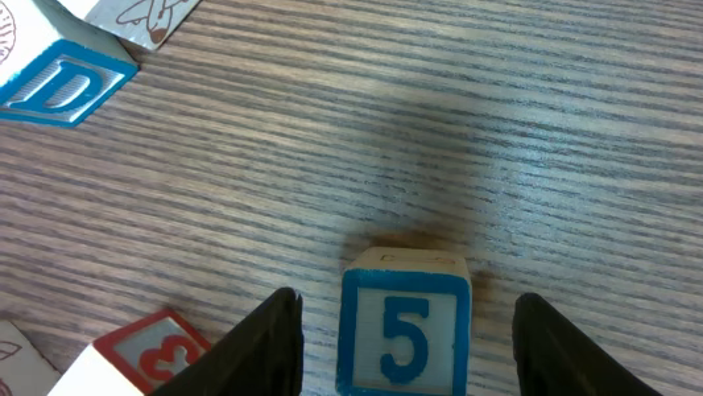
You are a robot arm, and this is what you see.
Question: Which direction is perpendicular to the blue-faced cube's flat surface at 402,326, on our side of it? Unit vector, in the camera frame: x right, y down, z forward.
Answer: (-0.19, 0.01, -0.98)

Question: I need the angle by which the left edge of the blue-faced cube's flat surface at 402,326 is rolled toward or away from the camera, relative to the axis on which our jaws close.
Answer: Away from the camera by 2°

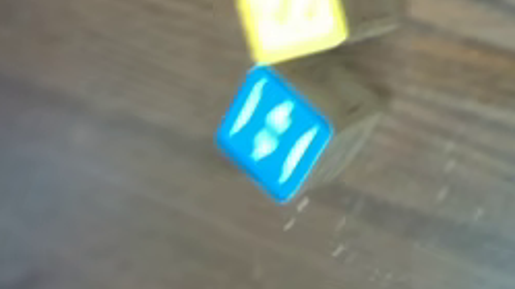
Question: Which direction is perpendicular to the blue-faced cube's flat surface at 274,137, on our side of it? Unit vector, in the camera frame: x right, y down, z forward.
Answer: (-0.61, 0.28, -0.74)

